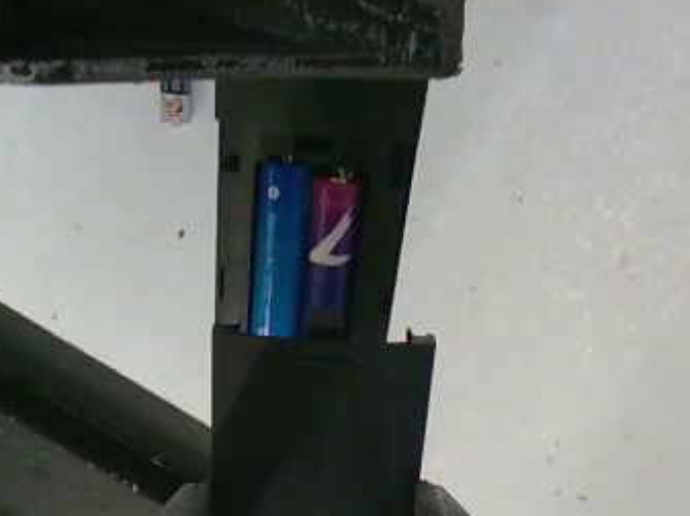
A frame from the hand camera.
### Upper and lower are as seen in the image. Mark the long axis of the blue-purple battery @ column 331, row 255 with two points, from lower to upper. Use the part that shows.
column 324, row 334 and column 337, row 174

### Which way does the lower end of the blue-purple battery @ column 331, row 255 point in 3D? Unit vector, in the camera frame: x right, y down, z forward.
(-0.09, 0.99, 0.14)

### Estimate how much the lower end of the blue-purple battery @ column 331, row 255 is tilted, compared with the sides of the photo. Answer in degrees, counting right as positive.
-5

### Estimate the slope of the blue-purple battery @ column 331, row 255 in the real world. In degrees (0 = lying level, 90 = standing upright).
6 deg

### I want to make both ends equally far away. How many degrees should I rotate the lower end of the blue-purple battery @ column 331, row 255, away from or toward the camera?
Turn it 8 deg toward the camera

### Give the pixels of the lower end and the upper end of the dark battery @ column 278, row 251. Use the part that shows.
column 272, row 336 and column 285, row 163

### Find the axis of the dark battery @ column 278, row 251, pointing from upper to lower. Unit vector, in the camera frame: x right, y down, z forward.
(-0.10, 0.99, 0.13)

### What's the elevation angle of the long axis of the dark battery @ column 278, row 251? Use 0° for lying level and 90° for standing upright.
6 deg

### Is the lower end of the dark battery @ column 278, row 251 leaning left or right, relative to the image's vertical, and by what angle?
4 deg left

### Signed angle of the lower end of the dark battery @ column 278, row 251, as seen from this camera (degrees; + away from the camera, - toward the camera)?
7

